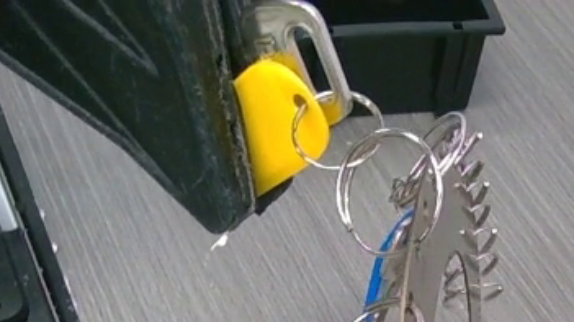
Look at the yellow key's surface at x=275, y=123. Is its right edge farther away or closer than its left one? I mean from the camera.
Closer

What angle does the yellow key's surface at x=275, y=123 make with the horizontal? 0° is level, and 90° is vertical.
77 degrees

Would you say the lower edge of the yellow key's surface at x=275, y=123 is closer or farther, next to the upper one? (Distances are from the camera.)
Farther

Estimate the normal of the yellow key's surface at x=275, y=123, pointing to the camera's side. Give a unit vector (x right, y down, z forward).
x=-0.55, y=0.44, z=-0.71

